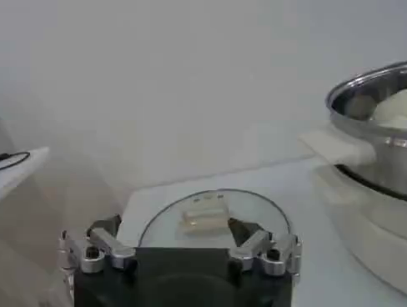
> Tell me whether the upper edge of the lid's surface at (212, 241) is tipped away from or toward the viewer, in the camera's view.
away from the viewer
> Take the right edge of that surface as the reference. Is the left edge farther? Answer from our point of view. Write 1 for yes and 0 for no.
1
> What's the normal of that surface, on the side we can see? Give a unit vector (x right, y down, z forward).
(-0.22, -0.88, -0.41)
